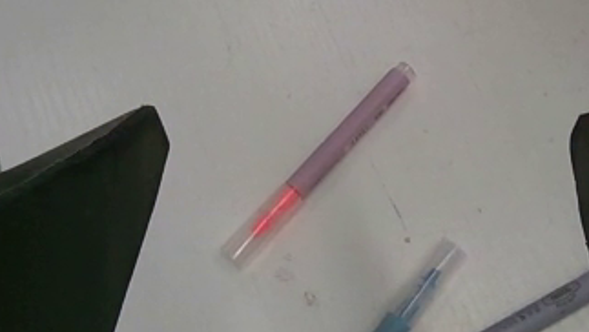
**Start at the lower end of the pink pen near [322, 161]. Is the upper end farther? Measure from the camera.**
yes

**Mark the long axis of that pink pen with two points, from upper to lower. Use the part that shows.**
[409, 68] and [230, 260]

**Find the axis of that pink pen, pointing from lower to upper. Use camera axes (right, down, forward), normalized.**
[0.68, -0.71, 0.17]

